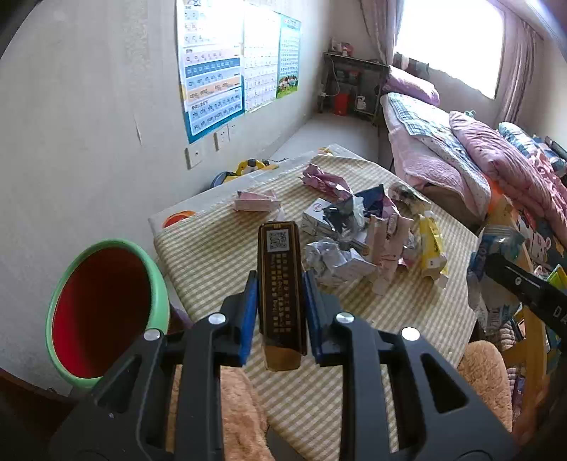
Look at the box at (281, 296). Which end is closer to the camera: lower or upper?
the lower end
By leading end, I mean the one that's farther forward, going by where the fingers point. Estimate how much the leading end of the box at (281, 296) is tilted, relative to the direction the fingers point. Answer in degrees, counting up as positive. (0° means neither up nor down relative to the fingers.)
44
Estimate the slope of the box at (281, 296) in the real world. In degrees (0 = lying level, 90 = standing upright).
13°
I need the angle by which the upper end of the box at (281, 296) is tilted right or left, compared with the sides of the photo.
left by 4°
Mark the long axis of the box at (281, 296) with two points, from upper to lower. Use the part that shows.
(275, 221) and (287, 370)
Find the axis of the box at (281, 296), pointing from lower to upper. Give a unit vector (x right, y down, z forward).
(-0.08, -0.87, 0.48)
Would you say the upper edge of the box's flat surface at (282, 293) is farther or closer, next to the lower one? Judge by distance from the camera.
farther
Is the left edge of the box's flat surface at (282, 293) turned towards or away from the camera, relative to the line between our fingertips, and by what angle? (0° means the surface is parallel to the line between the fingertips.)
away from the camera by 5°
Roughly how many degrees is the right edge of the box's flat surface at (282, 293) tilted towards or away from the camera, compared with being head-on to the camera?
towards the camera by 5°
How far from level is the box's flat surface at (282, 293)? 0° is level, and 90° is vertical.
15°
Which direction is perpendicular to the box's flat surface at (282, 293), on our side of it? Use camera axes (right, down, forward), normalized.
(-0.07, -0.48, -0.88)
